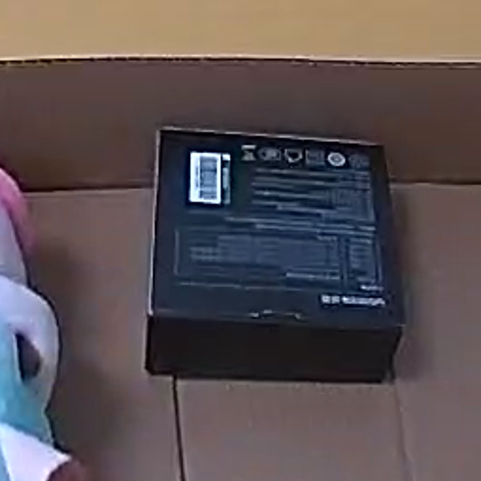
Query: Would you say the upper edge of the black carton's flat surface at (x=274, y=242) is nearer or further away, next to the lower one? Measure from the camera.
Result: further away
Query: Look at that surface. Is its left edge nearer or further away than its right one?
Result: nearer
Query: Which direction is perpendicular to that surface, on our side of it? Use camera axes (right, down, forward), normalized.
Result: x=0.10, y=-0.62, z=-0.78
